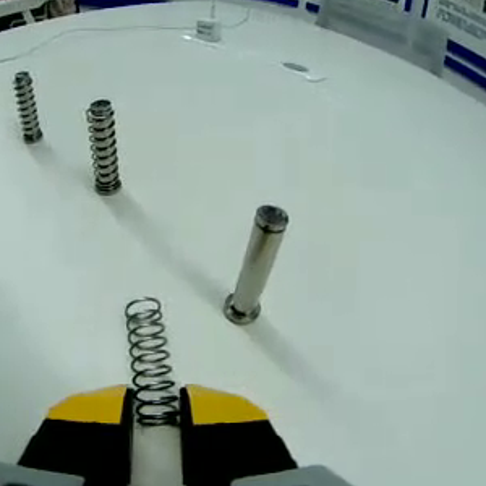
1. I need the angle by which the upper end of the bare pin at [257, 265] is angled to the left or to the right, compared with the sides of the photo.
Right by 19 degrees
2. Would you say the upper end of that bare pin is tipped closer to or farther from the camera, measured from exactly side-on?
Closer
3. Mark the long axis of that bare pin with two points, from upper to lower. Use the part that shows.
[276, 206] and [236, 324]
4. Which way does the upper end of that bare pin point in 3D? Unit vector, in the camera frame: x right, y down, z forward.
[0.17, -0.68, -0.72]
